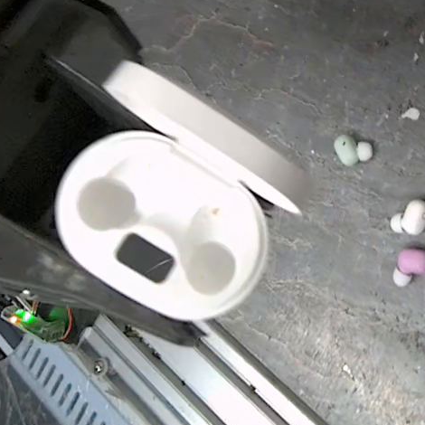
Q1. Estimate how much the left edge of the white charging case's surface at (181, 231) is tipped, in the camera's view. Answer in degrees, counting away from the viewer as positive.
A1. 6

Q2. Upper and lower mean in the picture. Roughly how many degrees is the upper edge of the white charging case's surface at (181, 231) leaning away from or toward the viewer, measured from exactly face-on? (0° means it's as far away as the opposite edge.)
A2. Away by 5°.

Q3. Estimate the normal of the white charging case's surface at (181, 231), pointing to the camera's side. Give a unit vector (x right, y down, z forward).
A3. [-0.06, -0.11, -0.99]

